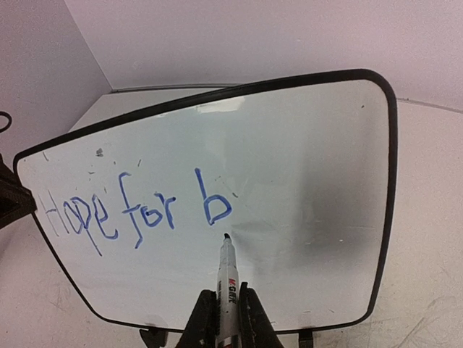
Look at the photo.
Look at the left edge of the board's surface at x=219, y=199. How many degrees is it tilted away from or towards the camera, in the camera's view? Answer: Away from the camera by 11 deg.
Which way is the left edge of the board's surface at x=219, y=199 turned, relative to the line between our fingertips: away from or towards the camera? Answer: Away from the camera.
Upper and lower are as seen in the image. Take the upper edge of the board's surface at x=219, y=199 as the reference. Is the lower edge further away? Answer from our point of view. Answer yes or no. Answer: Yes.
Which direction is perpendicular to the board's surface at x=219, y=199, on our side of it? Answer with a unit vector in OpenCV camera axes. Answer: [-0.13, 0.38, -0.92]
